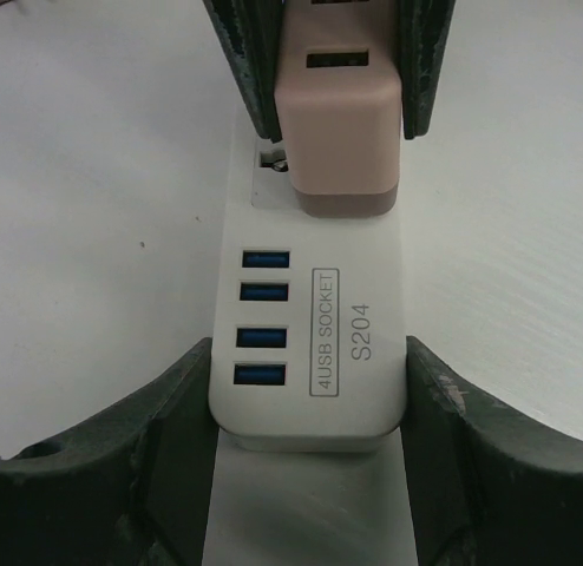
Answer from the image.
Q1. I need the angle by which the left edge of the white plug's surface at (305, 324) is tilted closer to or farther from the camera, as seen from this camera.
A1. 3 degrees farther from the camera

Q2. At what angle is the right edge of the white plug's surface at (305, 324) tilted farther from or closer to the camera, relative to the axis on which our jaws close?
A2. 2 degrees closer to the camera

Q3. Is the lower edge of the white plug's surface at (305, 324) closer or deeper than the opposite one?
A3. closer

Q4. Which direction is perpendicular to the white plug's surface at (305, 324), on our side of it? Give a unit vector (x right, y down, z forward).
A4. (-0.08, -0.38, -0.92)

